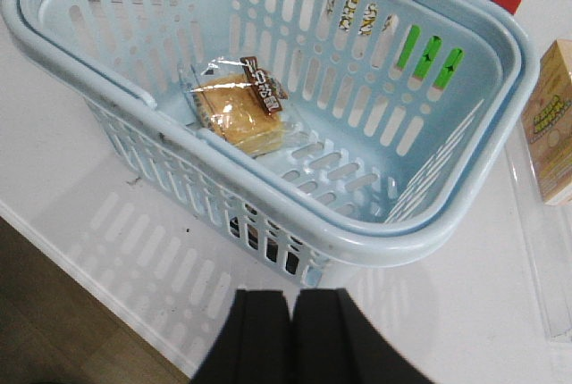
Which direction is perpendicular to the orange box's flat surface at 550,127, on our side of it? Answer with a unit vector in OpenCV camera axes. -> (-0.99, -0.10, -0.08)
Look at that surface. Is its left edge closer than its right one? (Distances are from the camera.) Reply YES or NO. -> NO
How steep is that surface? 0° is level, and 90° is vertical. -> 89 deg
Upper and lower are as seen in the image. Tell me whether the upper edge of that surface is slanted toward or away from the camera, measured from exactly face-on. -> away from the camera
